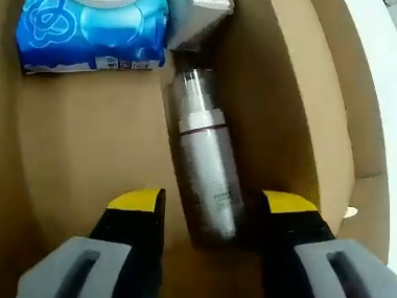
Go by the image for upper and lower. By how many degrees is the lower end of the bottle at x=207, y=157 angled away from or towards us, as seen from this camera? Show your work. Ends: lower x=227, y=242; upper x=187, y=70
Axis, upper to lower (right, down, forward): (0.22, 0.98, 0.00)
Result: Away by 3°
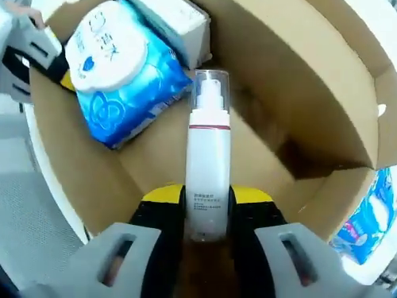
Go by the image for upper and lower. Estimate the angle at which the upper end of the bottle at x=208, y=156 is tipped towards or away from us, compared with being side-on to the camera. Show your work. Ends: upper x=209, y=69; lower x=207, y=242
Axis, lower to upper (right, down, forward): (0.02, -1.00, 0.00)
Result: Towards by 4°
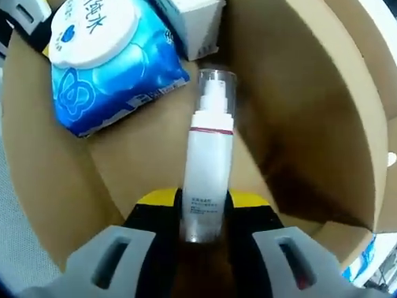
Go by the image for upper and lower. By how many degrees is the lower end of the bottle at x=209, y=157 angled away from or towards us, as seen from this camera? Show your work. Ends: lower x=197, y=243; upper x=218, y=70
Axis, upper to lower (right, down, forward): (-0.12, 0.99, 0.03)
Result: Away by 5°
